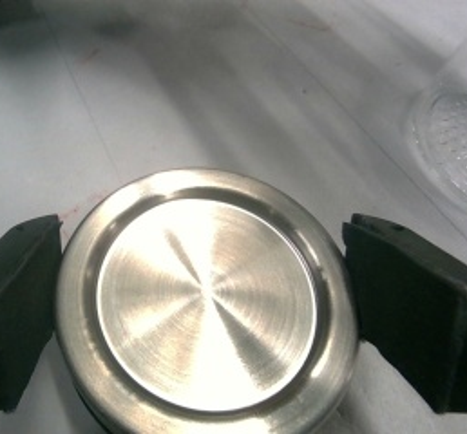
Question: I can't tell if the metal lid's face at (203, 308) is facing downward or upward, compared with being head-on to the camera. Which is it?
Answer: upward

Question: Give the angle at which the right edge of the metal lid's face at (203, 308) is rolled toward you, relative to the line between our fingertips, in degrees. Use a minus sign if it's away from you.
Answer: 0

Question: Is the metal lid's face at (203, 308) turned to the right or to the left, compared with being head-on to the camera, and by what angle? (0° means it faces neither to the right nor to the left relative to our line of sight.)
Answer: to the right by 5°

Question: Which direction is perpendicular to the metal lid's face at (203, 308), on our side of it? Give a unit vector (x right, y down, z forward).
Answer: (0.15, -0.50, -0.85)

